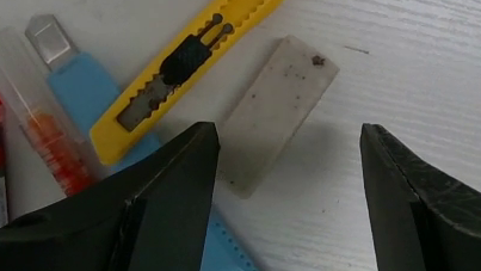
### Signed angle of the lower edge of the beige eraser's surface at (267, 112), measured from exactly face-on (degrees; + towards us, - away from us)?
-6

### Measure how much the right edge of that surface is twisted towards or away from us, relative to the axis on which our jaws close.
4° away

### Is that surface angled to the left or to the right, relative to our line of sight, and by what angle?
1° left

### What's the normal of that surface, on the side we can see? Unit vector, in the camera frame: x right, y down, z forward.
[-0.07, 0.15, -0.99]

